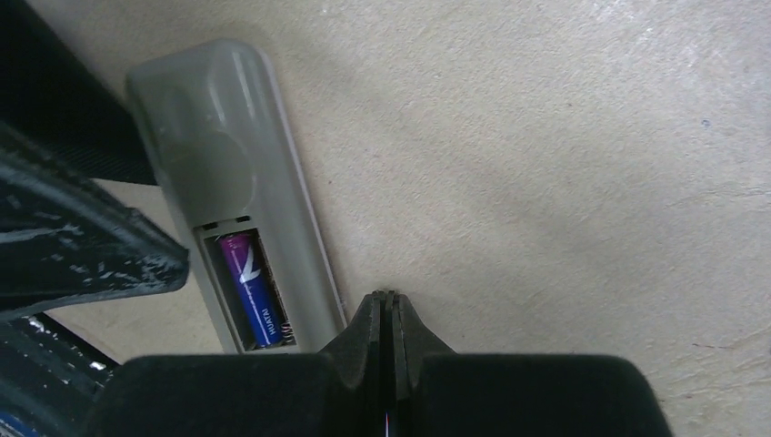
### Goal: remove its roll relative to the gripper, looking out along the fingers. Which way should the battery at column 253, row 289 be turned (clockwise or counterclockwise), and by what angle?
turn it 17° clockwise

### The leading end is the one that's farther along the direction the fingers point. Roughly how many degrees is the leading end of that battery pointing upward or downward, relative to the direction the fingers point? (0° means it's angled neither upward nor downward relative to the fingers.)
57° upward

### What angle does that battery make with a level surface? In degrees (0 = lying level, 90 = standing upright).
0°

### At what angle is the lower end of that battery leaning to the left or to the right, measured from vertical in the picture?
20° to the right

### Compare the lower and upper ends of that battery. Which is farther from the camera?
the lower end

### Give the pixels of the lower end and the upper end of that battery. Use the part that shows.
column 273, row 346 and column 232, row 233

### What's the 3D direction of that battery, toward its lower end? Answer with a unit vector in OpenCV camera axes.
[0.25, 0.94, 0.21]

